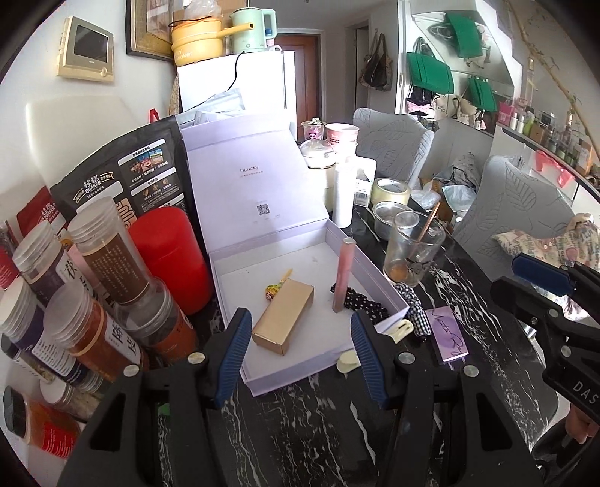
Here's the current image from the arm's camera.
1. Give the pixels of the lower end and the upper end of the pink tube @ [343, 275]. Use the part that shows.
[336, 312] and [349, 237]
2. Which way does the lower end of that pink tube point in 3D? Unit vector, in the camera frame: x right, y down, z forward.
(0.02, 0.77, 0.64)
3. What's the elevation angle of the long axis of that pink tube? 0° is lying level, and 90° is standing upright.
89°
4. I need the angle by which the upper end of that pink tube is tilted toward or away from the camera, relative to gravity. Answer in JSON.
{"direction": "away", "degrees": 1}
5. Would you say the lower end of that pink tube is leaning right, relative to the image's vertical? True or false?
false
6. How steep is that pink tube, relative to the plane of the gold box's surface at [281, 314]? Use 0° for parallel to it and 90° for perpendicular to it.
88°
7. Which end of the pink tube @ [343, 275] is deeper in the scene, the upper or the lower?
lower
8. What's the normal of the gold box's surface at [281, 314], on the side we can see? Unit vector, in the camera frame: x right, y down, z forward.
(0.00, -0.75, -0.66)
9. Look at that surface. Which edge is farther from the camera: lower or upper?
upper
